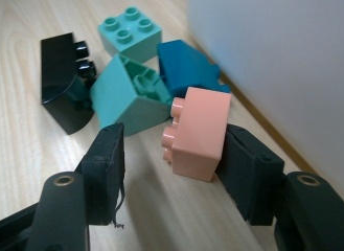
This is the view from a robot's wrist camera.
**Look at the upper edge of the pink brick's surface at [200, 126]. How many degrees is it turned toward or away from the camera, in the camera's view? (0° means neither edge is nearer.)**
Away by 21°

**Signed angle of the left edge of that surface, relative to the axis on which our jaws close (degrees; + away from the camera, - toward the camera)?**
5

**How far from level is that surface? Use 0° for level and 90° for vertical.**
8°

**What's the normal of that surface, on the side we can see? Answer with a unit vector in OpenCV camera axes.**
x=0.01, y=-0.36, z=-0.93

